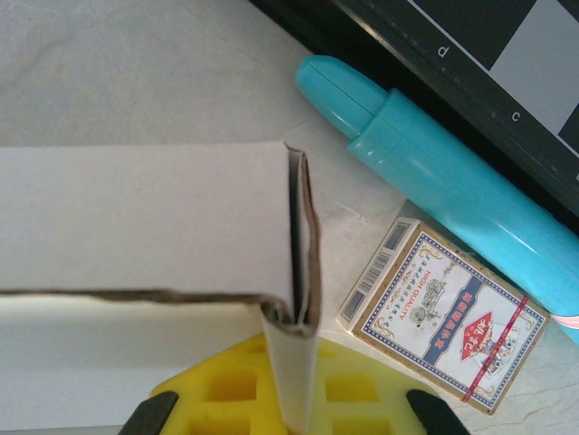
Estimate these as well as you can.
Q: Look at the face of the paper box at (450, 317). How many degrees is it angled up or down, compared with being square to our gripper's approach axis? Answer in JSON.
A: {"direction": "up", "degrees": 22}
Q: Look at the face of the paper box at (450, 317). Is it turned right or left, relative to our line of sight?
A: right
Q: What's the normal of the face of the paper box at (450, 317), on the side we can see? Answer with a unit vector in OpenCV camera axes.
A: (0.18, 0.06, -0.98)
